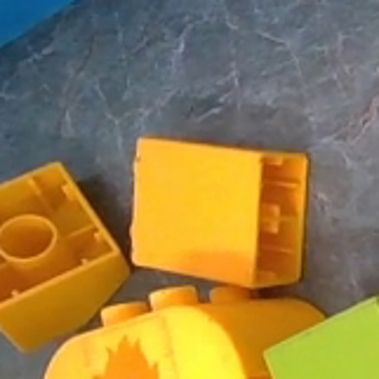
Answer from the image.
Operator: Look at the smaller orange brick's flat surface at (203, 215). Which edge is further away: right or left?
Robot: left
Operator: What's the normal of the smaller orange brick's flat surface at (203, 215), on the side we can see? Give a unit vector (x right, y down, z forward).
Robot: (-0.75, 0.01, -0.66)
